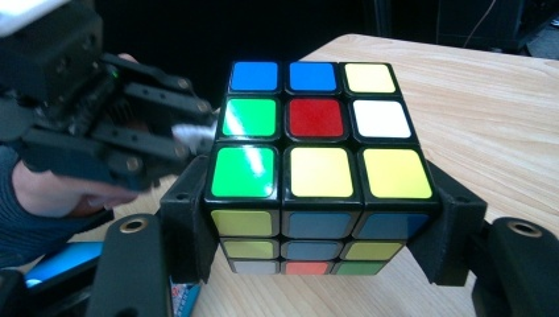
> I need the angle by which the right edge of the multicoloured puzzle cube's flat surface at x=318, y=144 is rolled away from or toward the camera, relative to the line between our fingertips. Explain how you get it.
Normal (right, down, forward): (-0.01, -0.56, -0.83)
Line between the fingertips: (1.00, 0.01, 0.01)
Result: 1° toward the camera
